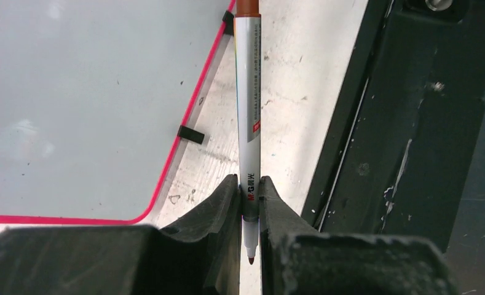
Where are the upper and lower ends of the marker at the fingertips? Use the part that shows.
(246, 0) and (253, 263)
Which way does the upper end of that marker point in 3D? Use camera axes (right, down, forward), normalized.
x=-0.03, y=-0.94, z=-0.33
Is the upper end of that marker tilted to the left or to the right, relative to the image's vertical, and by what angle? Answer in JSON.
{"direction": "left", "degrees": 1}
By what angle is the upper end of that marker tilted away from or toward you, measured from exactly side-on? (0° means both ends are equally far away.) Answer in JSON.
{"direction": "toward", "degrees": 21}
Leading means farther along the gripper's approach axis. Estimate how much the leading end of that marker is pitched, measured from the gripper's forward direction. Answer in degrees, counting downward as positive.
-59
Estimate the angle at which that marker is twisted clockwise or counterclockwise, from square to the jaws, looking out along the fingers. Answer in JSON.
{"direction": "CCW", "degrees": 1}
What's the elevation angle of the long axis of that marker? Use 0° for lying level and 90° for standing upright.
27 degrees
